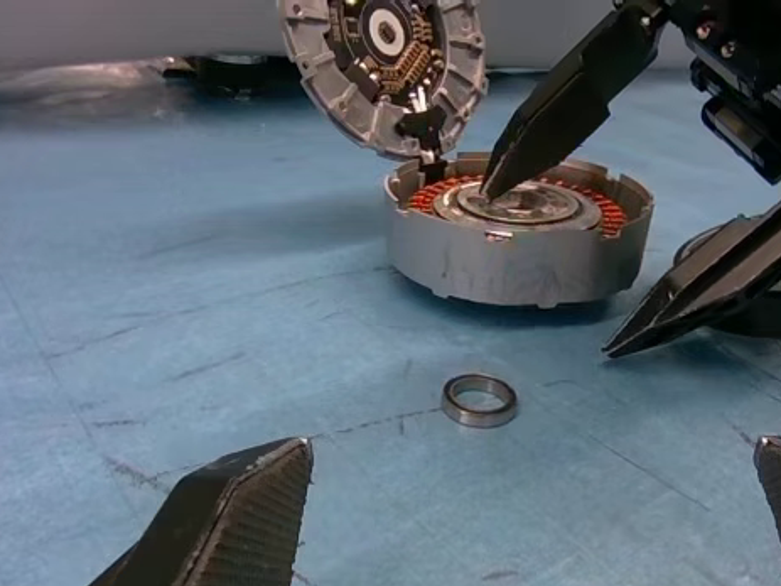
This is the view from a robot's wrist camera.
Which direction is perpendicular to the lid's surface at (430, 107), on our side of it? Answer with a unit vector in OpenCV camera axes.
x=0.31, y=-0.19, z=-0.93
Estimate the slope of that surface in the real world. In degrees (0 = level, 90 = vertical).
54°
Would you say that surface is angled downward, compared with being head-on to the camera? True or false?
false
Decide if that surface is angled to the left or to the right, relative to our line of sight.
right
